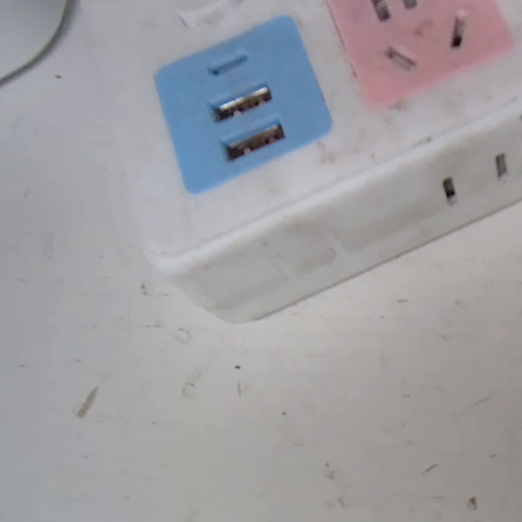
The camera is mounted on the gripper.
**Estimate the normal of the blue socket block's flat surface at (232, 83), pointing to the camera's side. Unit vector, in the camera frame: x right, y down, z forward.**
x=-0.46, y=-0.47, z=-0.75

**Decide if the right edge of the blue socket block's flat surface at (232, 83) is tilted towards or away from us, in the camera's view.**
Towards

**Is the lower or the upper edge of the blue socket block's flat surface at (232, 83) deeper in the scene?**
Upper

